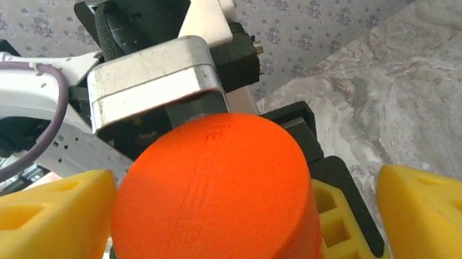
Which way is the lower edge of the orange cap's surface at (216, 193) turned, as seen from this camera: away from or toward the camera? Toward
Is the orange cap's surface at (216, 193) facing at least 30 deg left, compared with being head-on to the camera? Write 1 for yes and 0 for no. 0
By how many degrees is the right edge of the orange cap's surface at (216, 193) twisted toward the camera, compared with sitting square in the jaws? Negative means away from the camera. 8
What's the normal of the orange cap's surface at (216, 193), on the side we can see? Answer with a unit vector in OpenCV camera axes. x=-0.19, y=-0.64, z=-0.75
